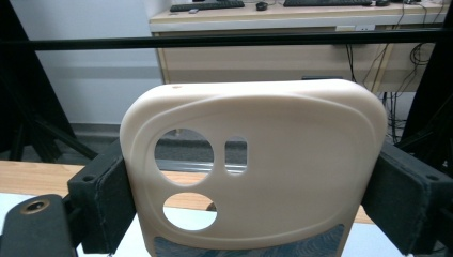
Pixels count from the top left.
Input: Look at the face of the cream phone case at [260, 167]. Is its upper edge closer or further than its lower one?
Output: closer
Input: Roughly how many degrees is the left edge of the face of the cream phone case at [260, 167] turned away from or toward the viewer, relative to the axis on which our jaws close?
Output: 0°
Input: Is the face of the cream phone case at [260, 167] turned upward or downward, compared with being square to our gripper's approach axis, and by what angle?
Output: down by 4°
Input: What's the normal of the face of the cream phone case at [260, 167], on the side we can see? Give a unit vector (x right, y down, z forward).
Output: x=0.00, y=0.37, z=-0.93
